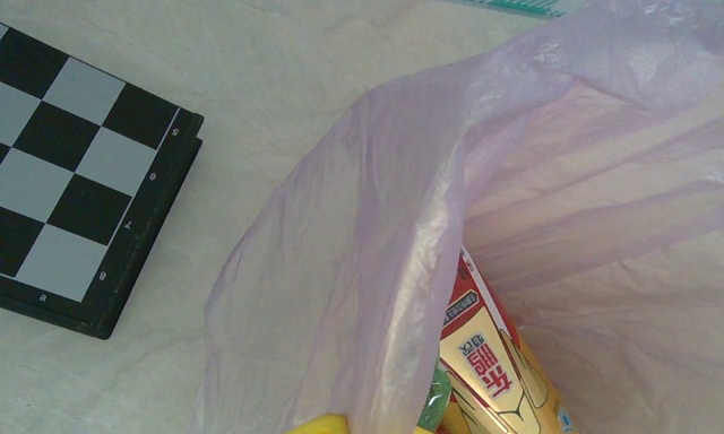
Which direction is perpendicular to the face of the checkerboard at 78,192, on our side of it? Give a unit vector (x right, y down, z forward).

(0.36, -0.30, -0.88)

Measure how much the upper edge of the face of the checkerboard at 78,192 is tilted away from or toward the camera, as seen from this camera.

Away from the camera by 20 deg

